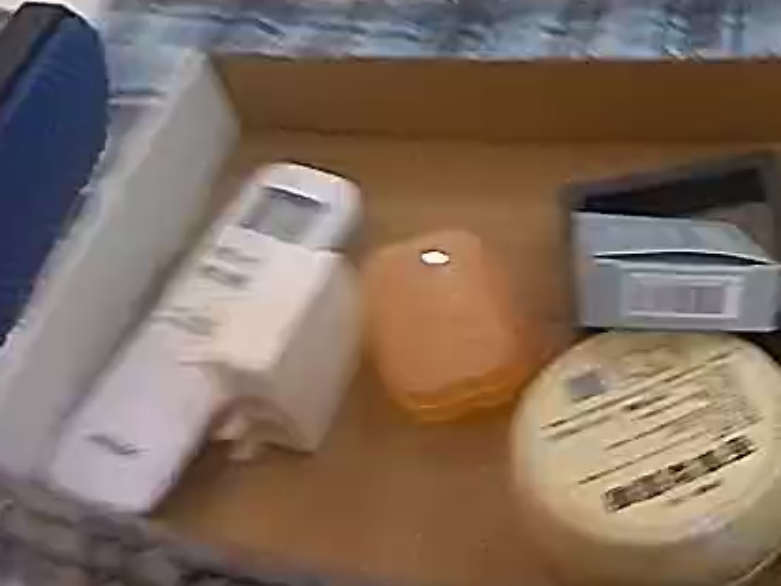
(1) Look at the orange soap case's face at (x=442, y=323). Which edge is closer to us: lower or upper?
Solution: Lower
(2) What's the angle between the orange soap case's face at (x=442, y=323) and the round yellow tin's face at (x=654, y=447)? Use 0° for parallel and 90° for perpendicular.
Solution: 3°
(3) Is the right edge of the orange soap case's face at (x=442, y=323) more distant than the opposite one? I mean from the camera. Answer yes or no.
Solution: No
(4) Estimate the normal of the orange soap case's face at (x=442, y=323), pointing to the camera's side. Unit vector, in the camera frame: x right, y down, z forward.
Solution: (-0.25, -0.54, -0.81)
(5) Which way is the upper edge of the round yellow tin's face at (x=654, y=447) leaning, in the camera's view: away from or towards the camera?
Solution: Away
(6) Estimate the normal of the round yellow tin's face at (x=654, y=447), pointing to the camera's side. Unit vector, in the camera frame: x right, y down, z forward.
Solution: (-0.24, -0.58, -0.78)
